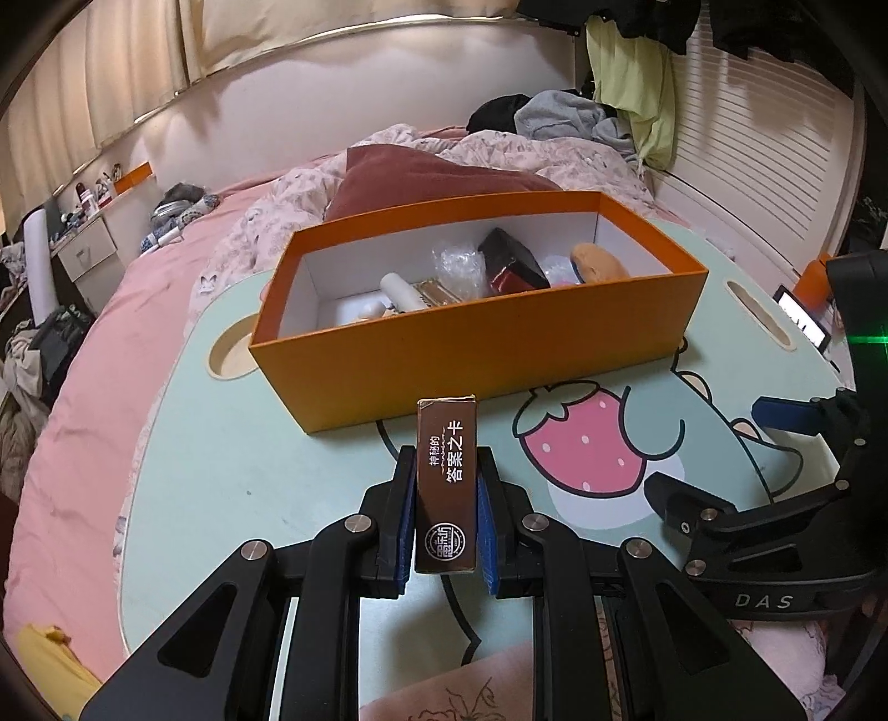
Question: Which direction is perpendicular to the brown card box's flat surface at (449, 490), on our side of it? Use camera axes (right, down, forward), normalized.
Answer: (0.02, -0.32, -0.95)

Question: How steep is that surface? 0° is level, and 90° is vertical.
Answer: 26 deg

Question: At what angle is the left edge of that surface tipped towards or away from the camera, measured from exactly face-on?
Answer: 2 deg towards the camera

